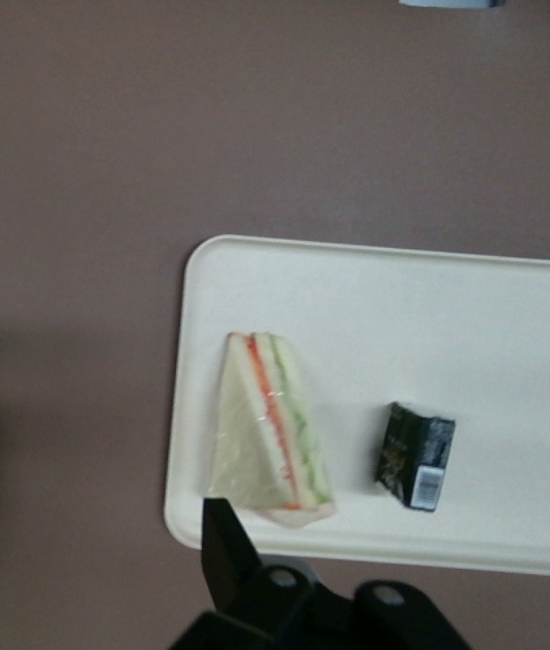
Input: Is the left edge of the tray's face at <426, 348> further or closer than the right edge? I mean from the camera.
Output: closer
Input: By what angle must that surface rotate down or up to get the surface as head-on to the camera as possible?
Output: turn it 8 deg up
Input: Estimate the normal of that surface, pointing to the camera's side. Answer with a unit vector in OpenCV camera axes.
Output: x=0.27, y=0.08, z=-0.96
